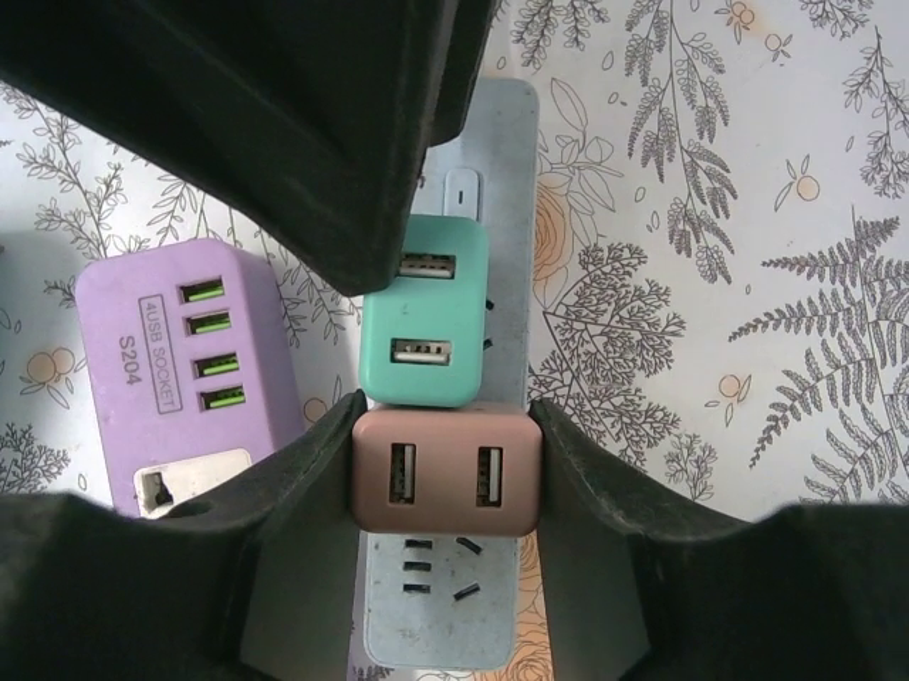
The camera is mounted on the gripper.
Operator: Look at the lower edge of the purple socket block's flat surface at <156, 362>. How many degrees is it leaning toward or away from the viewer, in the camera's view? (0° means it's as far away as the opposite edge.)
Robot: 0°
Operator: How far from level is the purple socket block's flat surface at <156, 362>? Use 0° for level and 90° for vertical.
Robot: 0°
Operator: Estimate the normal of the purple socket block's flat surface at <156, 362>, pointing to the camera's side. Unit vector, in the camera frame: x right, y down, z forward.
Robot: x=0.00, y=-0.03, z=-1.00
